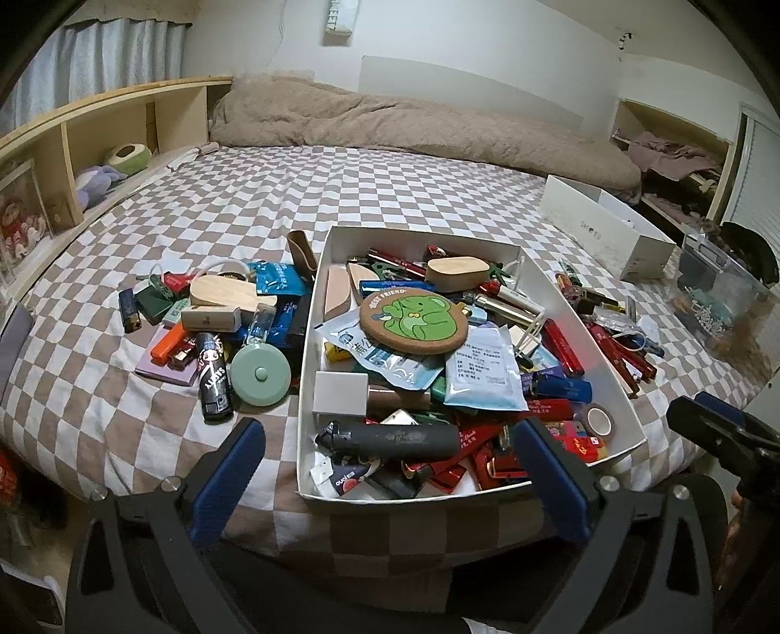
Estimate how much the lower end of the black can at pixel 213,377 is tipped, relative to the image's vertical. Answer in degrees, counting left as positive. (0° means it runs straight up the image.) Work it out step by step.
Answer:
Ends: lower 220,422; upper 208,331
Result: -7
